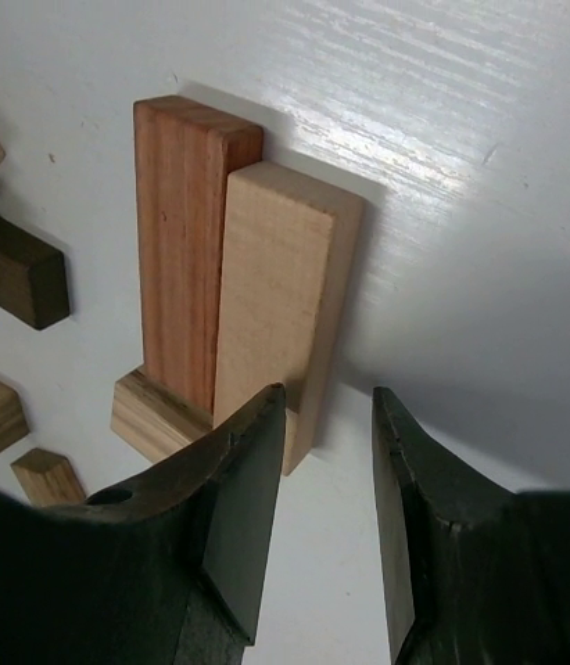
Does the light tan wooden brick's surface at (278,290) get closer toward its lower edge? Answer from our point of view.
no

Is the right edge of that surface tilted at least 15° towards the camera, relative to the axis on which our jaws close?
yes

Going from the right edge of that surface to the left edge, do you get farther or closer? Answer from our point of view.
farther

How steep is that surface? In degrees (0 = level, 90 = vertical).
2°

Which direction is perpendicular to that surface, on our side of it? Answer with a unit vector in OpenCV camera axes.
(-0.52, 0.46, -0.72)

